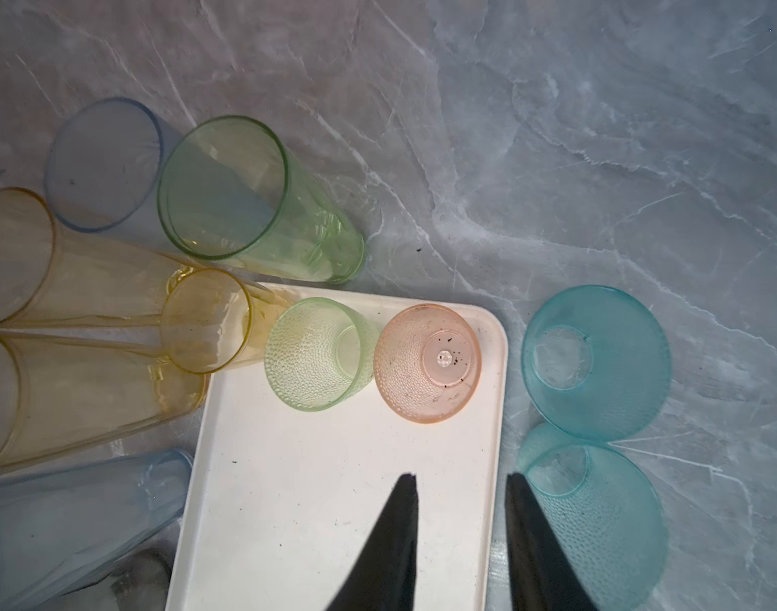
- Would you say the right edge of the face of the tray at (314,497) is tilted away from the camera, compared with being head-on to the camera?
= nope
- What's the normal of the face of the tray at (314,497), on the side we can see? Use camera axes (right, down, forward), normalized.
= (-0.33, -0.12, -0.94)
